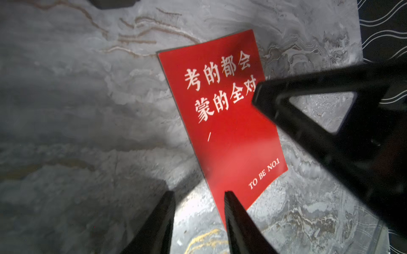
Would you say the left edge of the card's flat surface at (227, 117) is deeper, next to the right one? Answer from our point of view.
no
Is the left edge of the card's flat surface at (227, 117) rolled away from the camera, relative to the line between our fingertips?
no
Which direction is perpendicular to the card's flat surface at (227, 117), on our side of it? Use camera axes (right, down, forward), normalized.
x=0.49, y=0.05, z=-0.87
